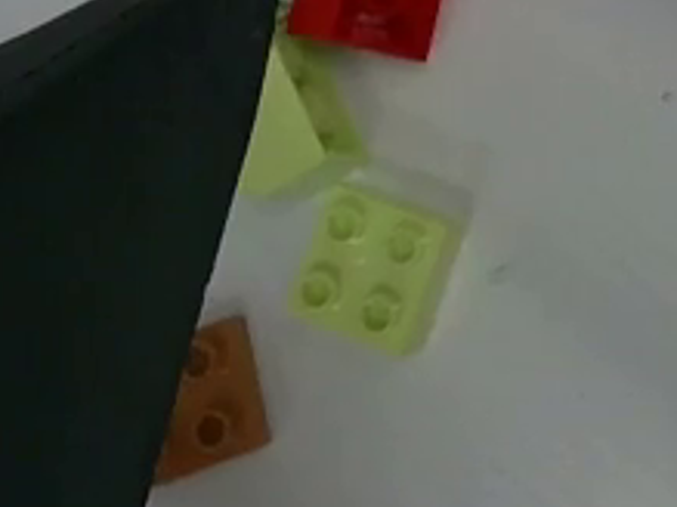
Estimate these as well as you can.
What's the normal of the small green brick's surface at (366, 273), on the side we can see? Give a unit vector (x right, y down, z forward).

(-0.28, 0.03, -0.96)

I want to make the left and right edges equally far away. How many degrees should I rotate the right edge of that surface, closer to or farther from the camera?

Turn it farther from the camera by 15 deg.

